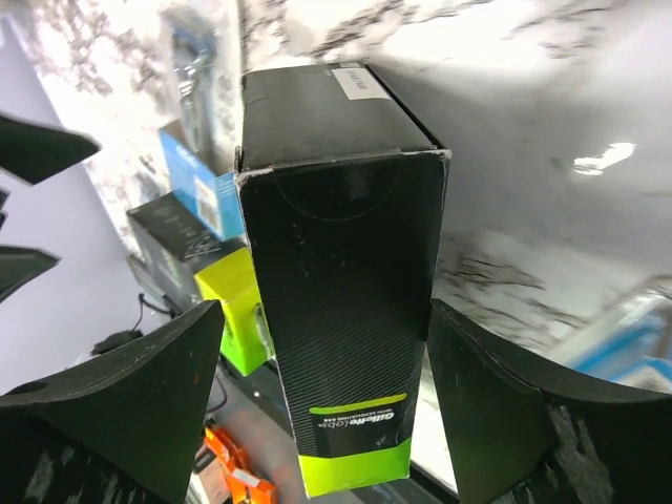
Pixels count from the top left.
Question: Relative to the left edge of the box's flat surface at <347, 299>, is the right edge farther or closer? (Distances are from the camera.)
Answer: Farther.

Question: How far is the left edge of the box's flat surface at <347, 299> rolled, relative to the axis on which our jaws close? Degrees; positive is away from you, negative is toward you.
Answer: -6

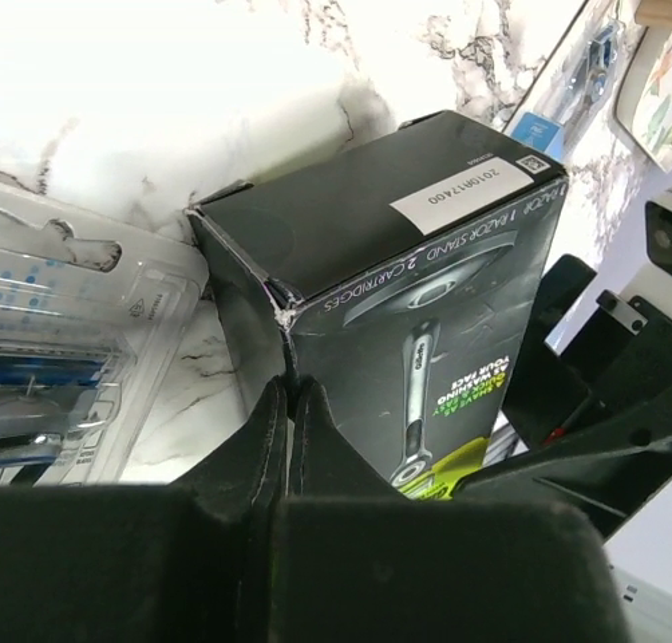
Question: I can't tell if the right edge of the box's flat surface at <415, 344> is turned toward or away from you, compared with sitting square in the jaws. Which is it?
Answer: Away from me.

